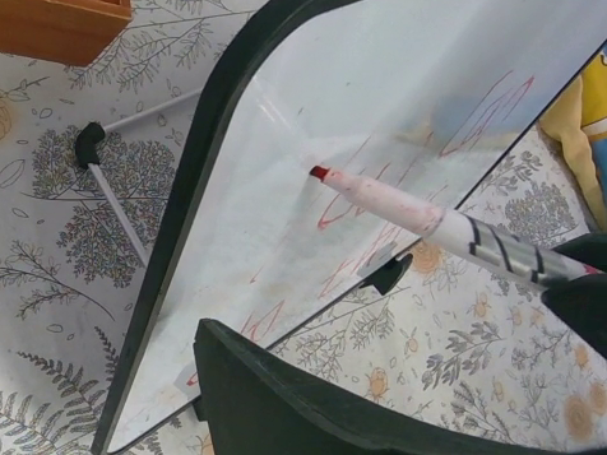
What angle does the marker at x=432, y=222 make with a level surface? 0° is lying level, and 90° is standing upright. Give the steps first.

Ends: right x=585, y=289; left x=311, y=168
Axis, left to right (right, down, forward): (0.89, 0.46, 0.05)
Up: (0.73, -0.21, -0.65)
Result: 32 degrees

